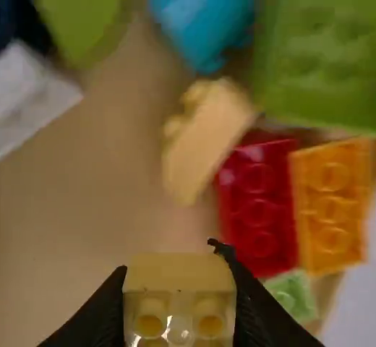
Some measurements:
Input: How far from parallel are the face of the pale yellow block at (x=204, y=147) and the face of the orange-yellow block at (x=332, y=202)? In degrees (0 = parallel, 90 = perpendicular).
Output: 3 degrees
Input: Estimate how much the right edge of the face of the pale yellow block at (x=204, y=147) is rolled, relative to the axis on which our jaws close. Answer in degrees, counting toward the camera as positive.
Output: -3
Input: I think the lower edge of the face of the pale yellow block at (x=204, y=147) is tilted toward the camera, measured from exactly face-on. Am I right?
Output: no
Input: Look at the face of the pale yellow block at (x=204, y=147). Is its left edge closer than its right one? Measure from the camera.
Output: yes
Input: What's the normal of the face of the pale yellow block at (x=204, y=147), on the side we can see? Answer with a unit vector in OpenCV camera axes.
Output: (0.09, 0.27, -0.96)
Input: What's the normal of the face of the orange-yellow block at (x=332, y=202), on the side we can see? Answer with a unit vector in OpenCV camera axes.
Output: (0.13, 0.27, -0.95)
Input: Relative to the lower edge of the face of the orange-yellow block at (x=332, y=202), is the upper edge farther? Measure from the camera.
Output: no
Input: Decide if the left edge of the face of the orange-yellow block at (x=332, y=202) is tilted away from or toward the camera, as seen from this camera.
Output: toward
